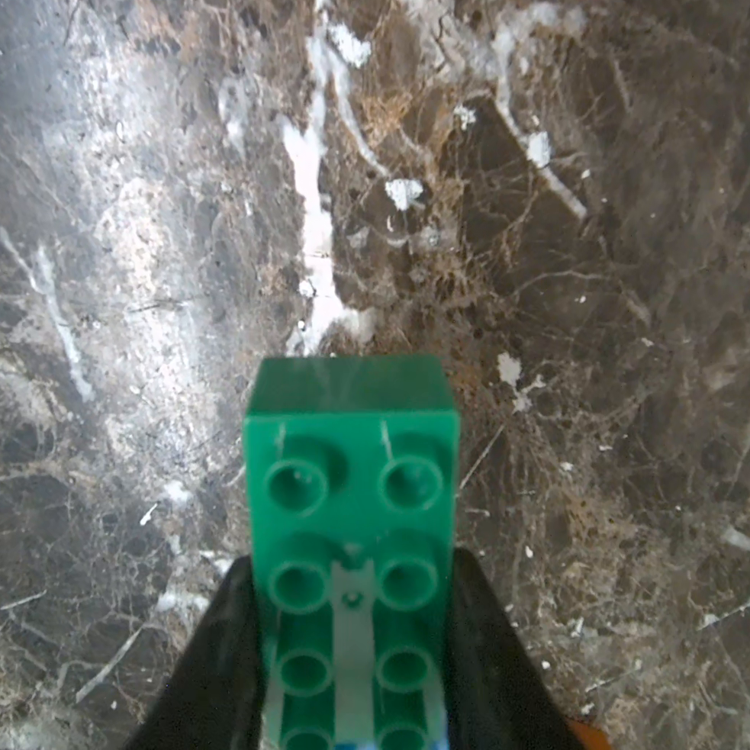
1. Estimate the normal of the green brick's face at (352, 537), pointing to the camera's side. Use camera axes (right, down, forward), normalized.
(0.08, 0.35, -0.93)
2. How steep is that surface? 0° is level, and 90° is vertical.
5 deg
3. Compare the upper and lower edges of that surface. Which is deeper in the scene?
Lower
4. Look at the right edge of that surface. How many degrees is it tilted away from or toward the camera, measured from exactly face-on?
3 deg away
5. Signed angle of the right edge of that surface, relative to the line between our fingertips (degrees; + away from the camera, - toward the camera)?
3
